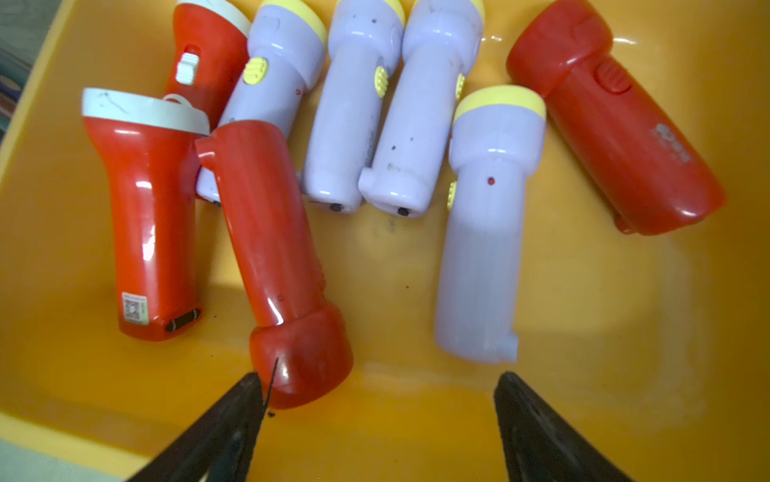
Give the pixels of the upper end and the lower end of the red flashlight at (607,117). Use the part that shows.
(540,13) and (678,229)
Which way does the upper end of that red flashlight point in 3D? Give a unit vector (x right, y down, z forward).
x=-0.43, y=-0.89, z=0.14
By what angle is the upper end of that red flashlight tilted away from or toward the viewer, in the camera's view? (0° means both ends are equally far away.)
8° away from the viewer
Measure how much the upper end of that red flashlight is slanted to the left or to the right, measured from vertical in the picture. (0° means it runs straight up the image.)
33° to the left
